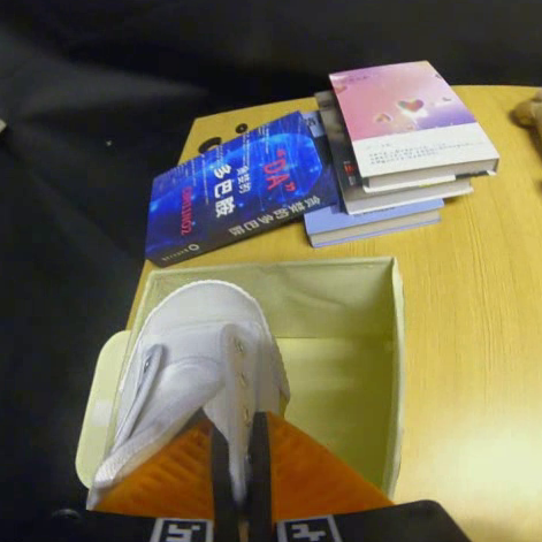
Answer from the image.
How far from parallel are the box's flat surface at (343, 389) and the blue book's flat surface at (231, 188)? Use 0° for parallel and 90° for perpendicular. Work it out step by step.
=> Normal (right, down, forward): x=-0.31, y=-0.44, z=-0.84
Other normal: x=-0.42, y=-0.41, z=-0.81
Result: 7°
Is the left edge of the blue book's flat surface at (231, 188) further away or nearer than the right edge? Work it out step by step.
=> Normal (right, down, forward): x=-0.42, y=-0.41, z=-0.81
Result: further away
